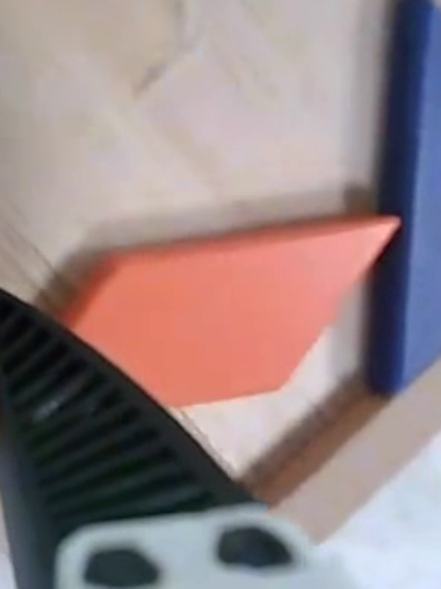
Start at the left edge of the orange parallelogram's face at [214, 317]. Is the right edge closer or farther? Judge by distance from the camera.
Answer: Farther
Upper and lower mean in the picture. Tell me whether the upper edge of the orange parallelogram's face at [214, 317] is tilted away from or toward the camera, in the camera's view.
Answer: Toward
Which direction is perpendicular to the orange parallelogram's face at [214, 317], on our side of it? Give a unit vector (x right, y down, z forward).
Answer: x=0.36, y=0.17, z=-0.92
